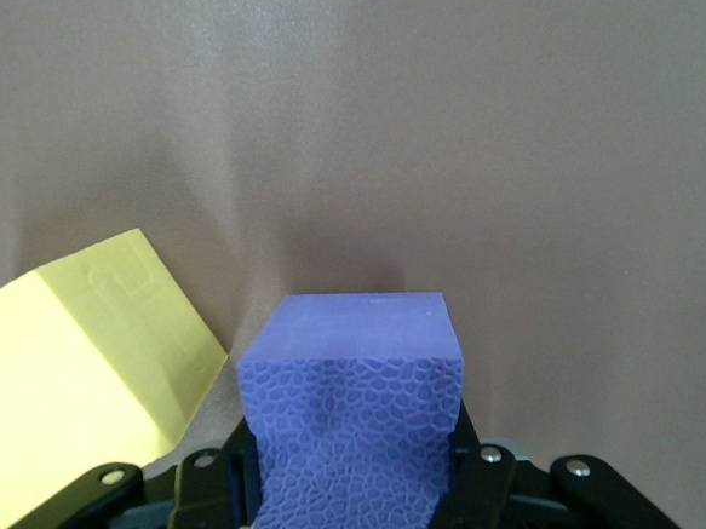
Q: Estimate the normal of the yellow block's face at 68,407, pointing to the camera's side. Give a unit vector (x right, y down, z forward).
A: x=0.00, y=0.26, z=-0.97
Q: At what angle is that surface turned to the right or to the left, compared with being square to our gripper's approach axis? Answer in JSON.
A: {"direction": "right", "degrees": 4}
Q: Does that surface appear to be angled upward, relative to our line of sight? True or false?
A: False.
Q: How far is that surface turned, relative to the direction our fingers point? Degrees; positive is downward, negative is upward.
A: 6
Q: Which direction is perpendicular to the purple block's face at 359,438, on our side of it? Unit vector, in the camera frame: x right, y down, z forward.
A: x=-0.05, y=0.18, z=-0.98
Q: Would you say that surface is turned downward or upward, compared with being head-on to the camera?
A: Down.
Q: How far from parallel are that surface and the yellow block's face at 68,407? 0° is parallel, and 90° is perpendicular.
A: 6°.
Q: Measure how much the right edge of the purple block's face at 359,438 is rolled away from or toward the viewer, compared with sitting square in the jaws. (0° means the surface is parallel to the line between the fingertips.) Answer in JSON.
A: {"direction": "away", "degrees": 1}
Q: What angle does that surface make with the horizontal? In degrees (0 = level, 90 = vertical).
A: 5°.
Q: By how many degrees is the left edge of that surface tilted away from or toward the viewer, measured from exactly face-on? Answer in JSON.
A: {"direction": "away", "degrees": 2}
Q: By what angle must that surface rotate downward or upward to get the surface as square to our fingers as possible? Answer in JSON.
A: {"turn": "up", "degrees": 1}
